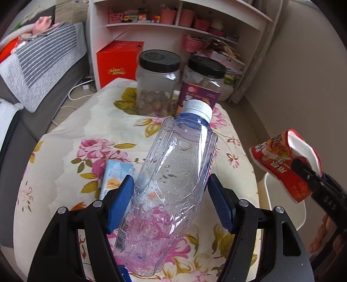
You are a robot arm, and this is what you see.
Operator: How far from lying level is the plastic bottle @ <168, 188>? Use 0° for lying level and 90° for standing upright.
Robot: 21 degrees.
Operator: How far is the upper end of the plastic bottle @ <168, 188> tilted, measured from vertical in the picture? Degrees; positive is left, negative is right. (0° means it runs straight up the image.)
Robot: -24
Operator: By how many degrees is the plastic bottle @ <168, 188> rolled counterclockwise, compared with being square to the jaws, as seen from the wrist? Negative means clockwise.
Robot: -26
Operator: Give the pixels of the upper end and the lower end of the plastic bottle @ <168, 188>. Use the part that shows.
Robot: <203, 102> and <128, 270>
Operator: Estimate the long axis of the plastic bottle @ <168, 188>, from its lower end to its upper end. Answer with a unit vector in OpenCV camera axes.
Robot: (0.39, -0.88, 0.27)
